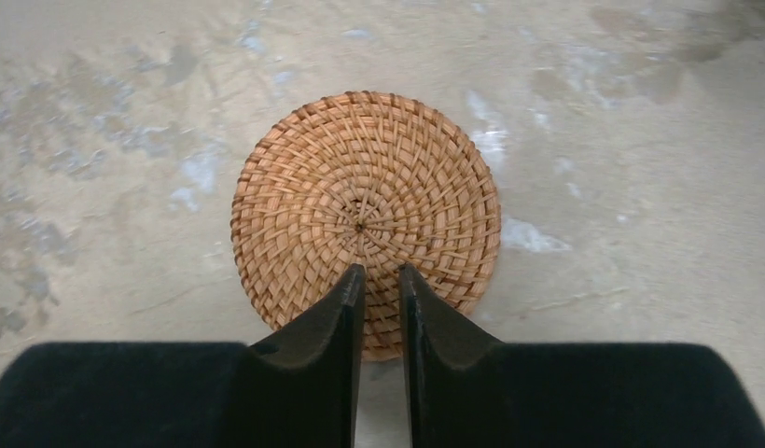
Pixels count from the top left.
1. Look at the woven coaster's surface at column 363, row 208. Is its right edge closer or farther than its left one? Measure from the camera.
closer
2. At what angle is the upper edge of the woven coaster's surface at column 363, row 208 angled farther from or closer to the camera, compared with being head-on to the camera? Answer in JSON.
{"direction": "farther", "degrees": 8}
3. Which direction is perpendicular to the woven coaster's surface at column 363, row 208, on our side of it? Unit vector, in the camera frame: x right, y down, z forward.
x=-0.09, y=-0.10, z=-0.99
